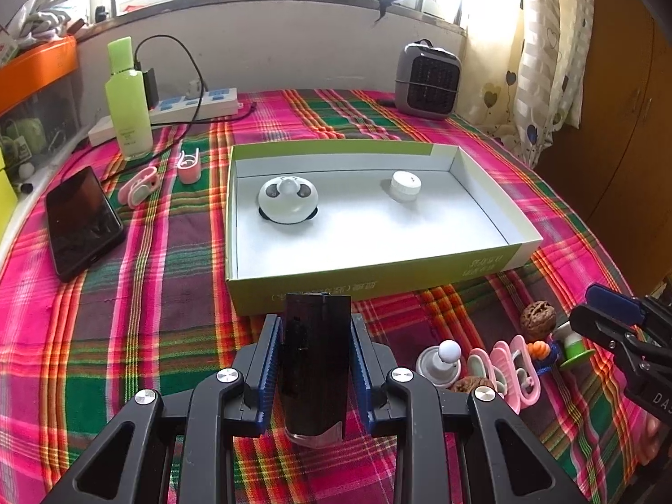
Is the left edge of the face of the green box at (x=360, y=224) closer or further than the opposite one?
closer
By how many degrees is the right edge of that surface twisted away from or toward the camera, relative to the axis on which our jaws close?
3 degrees away
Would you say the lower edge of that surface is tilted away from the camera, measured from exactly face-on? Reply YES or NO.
NO
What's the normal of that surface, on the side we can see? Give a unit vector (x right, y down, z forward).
[0.13, -0.65, -0.75]
